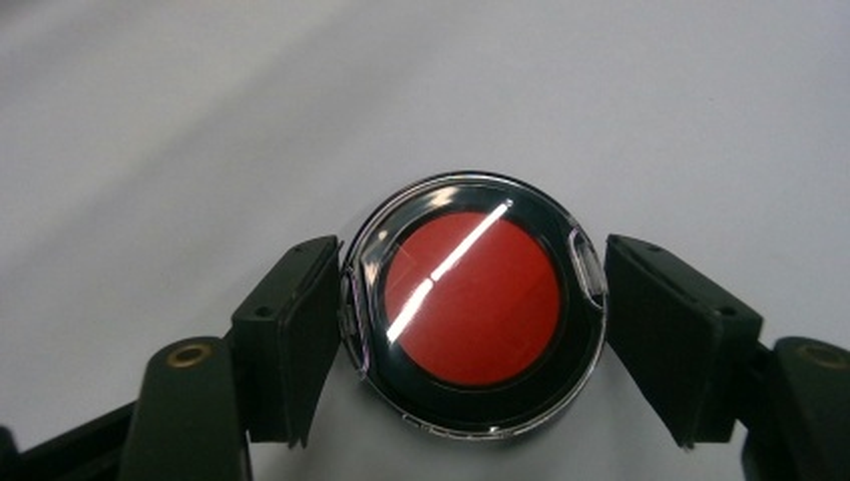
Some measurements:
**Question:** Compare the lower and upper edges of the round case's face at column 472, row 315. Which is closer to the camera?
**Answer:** lower

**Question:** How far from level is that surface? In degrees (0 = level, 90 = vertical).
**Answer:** 3°

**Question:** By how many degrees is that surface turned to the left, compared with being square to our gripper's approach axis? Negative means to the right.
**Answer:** -2

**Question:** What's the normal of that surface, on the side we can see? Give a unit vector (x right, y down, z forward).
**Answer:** x=0.02, y=-0.32, z=-0.95

